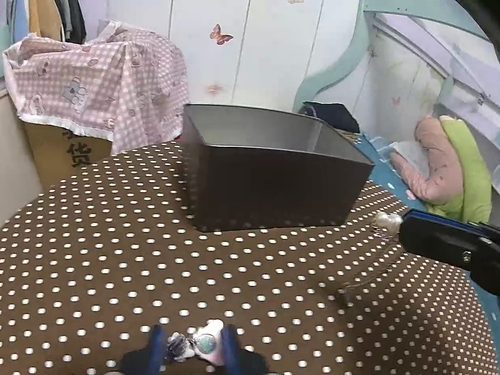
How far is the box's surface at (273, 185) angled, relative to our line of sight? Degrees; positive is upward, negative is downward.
-38
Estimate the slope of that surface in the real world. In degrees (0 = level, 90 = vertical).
90°
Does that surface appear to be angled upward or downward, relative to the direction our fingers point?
Downward
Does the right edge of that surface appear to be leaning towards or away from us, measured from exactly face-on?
Away from us
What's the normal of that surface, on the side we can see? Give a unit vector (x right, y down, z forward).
x=0.32, y=0.58, z=-0.75
